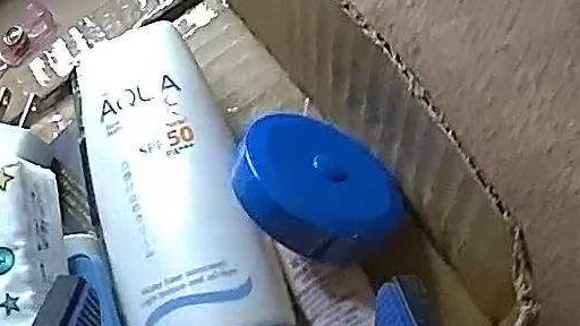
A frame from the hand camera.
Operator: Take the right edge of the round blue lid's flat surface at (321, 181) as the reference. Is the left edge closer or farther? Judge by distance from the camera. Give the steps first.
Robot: Normal (right, down, forward): (0.40, -0.67, -0.63)
Result: closer
